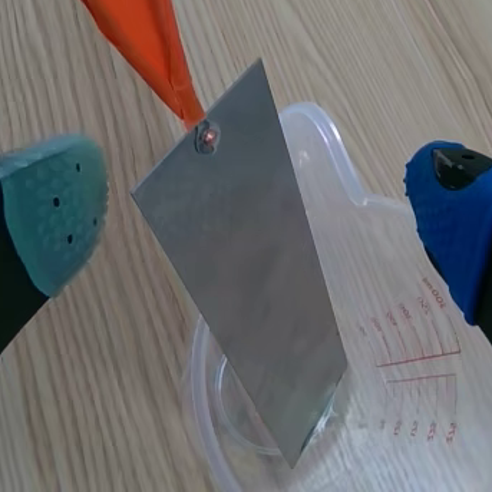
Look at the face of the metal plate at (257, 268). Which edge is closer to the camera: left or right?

The left edge.

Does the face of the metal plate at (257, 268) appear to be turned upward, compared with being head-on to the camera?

No.

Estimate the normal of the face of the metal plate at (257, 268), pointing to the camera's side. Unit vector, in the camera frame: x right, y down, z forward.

(0.76, 0.36, -0.54)

